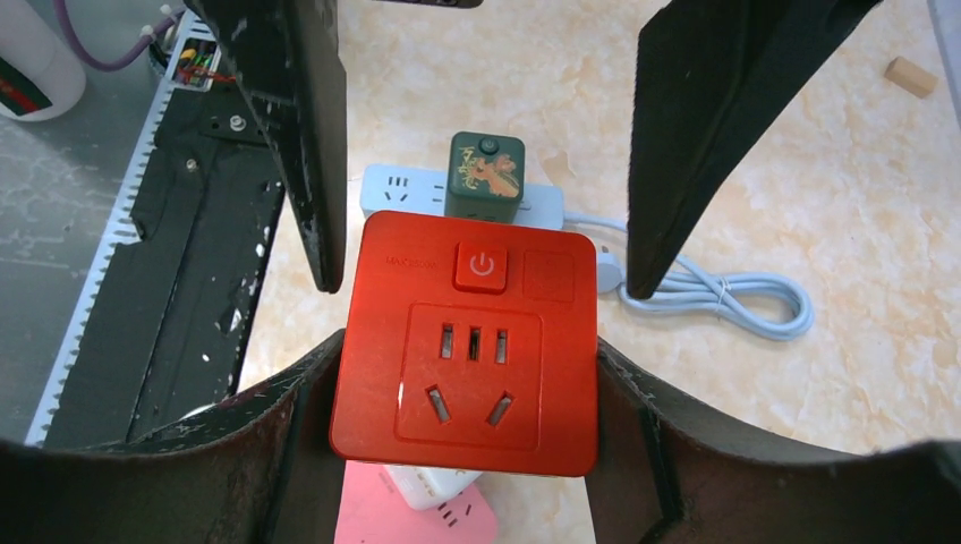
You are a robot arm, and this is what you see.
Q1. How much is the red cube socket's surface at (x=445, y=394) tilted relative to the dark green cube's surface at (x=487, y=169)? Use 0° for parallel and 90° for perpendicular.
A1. 2 degrees

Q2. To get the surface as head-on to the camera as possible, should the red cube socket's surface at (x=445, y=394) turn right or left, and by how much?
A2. turn it left by 2 degrees

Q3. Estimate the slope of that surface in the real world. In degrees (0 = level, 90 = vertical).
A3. 2 degrees

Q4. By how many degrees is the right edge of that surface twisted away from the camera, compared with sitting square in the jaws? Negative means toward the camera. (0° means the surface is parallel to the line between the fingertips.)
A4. 5

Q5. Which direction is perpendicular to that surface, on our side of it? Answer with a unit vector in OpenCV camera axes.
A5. x=0.10, y=-0.36, z=-0.93

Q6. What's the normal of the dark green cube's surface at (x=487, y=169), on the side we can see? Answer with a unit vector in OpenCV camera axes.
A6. x=0.11, y=-0.32, z=-0.94

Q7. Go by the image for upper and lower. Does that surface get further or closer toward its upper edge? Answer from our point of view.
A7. further

